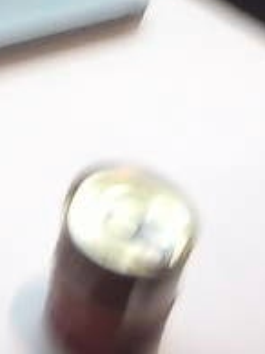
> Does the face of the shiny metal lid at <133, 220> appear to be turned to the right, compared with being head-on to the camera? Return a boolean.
true
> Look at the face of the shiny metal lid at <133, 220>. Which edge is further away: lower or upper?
the upper edge
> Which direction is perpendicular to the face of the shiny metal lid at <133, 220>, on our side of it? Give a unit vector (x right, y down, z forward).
x=0.21, y=-0.71, z=-0.67
